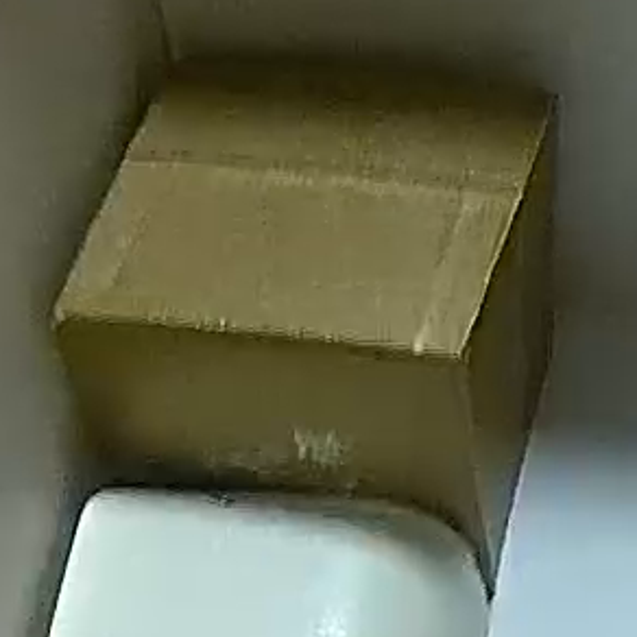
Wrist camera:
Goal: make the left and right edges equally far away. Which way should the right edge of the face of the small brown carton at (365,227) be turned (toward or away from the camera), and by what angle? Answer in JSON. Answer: {"turn": "away", "degrees": 7}
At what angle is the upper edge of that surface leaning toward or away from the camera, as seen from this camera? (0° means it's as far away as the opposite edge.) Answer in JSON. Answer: {"direction": "away", "degrees": 39}
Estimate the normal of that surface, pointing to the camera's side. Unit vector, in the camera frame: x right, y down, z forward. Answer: [-0.13, -0.58, -0.80]
